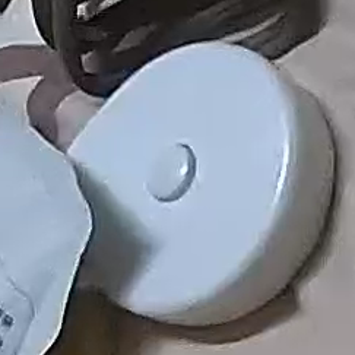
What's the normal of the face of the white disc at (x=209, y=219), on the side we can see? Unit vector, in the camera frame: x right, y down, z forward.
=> (-0.57, -0.29, -0.77)
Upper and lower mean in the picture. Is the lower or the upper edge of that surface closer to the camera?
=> the lower edge
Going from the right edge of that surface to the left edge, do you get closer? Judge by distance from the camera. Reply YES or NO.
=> NO
